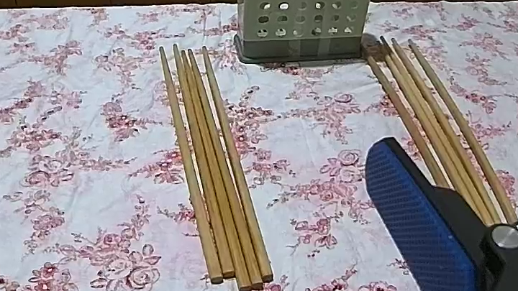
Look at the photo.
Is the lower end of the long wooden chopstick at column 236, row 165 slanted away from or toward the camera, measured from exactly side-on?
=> toward
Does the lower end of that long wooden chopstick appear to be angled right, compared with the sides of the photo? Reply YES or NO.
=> YES
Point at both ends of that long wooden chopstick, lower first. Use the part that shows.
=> column 268, row 282 and column 202, row 47
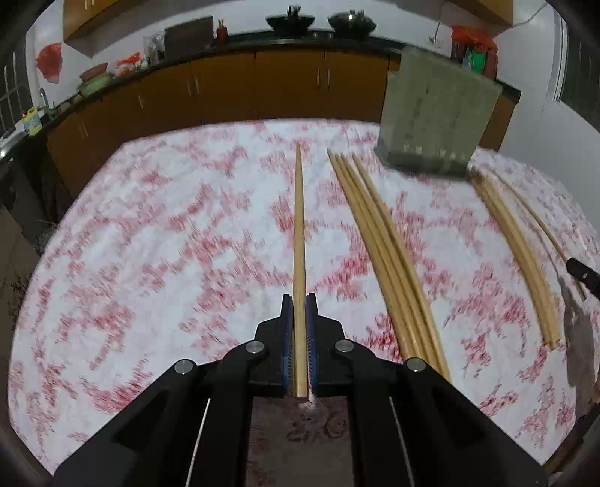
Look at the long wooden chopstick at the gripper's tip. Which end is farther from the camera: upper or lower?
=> upper
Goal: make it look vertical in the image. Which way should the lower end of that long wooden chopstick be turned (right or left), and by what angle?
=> 0 degrees
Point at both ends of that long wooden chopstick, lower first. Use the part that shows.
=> column 300, row 397 and column 298, row 144
